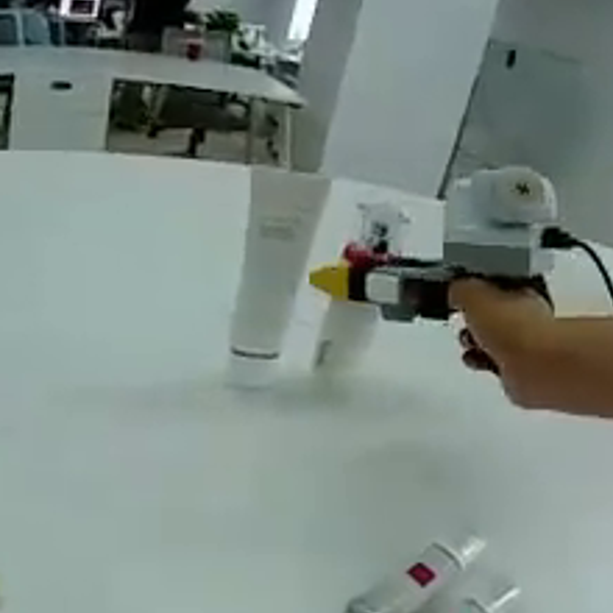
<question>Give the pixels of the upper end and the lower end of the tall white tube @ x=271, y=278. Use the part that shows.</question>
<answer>x=294, y=172 and x=248, y=385</answer>
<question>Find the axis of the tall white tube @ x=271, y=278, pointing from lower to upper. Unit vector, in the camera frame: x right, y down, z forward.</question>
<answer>[0.23, -0.88, -0.41]</answer>
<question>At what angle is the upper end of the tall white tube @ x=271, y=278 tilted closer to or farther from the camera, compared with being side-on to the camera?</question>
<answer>Closer to the camera by 23°.</answer>
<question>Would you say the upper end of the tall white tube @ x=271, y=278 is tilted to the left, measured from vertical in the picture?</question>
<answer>No.</answer>
